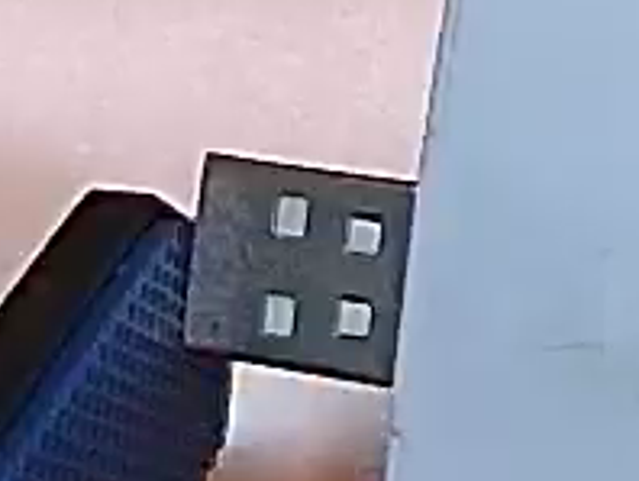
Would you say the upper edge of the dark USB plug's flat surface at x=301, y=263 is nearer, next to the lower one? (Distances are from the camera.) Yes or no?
No.
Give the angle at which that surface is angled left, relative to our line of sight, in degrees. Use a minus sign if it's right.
16
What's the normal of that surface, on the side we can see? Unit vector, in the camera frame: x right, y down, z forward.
x=-0.26, y=-0.16, z=-0.95
